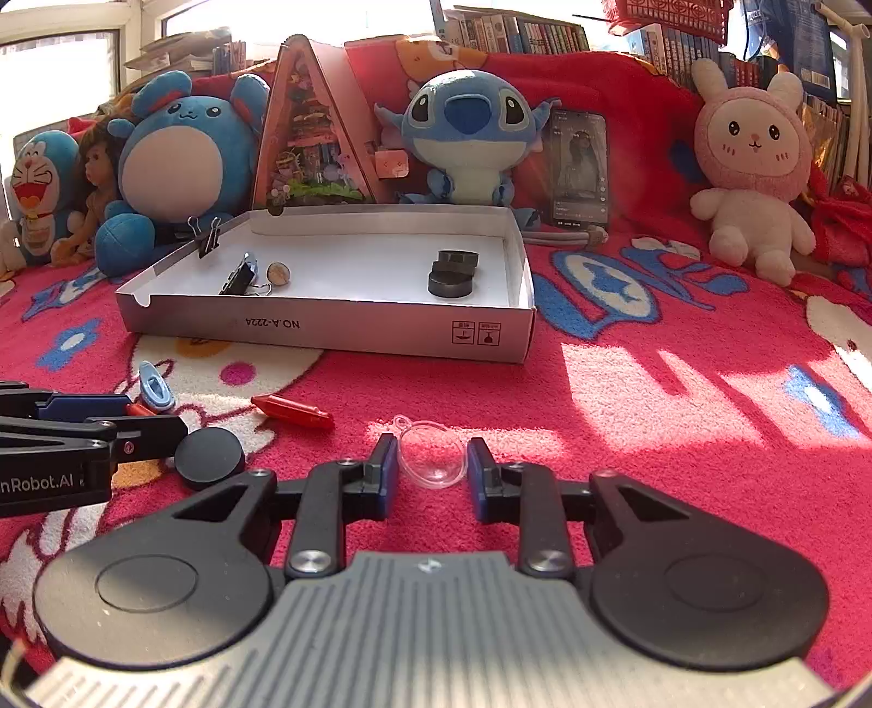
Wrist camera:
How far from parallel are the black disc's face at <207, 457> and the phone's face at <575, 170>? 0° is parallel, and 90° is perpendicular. 72°.
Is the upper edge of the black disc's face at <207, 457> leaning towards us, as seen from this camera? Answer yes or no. No.
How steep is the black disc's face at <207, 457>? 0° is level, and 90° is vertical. 8°.
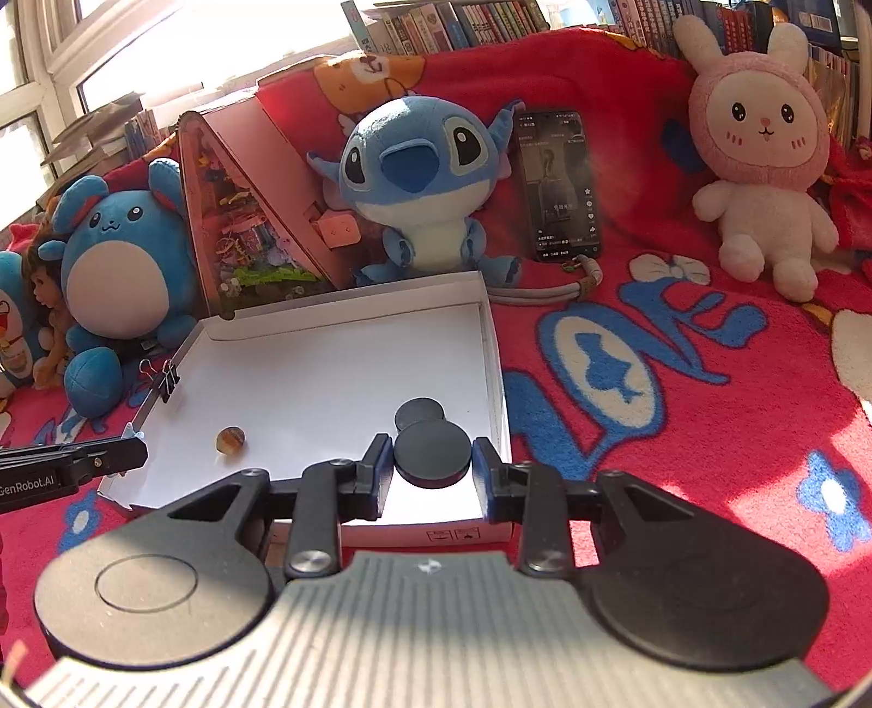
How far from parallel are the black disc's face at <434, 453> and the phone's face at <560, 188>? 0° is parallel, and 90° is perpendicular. 63°.
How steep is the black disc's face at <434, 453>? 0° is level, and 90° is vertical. 8°.
